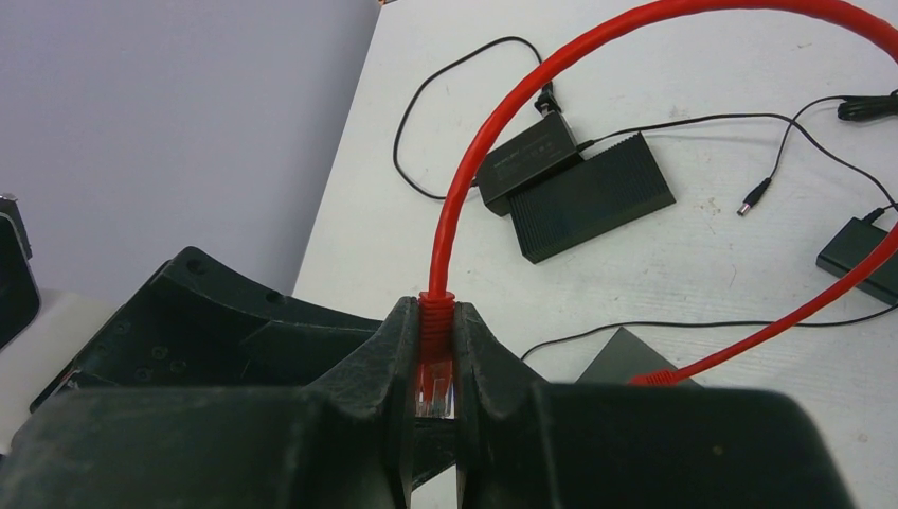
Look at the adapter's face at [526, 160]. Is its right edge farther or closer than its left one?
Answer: Closer.
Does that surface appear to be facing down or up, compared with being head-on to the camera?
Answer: Up.
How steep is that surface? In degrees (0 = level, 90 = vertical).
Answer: 1°.
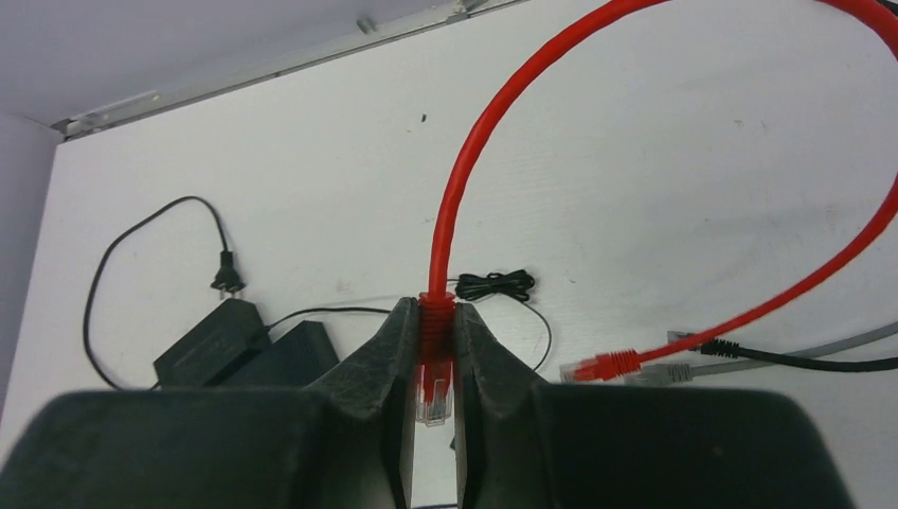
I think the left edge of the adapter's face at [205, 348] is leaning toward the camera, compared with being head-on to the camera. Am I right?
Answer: No.
